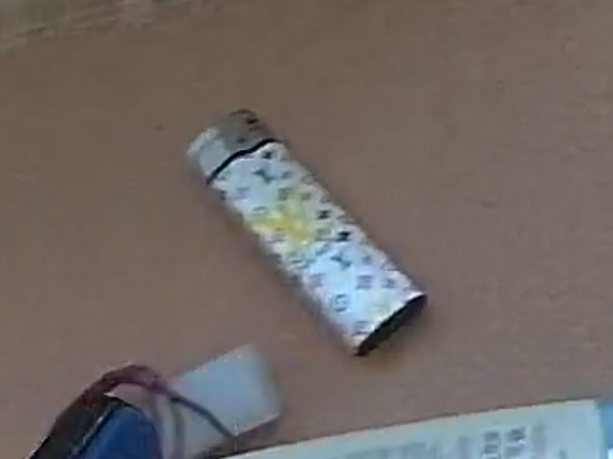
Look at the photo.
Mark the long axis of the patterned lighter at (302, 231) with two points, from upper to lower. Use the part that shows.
(211, 125) and (396, 334)
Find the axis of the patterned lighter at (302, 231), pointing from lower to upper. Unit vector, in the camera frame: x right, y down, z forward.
[-0.57, -0.64, 0.52]
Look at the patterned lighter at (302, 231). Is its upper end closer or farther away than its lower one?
farther away
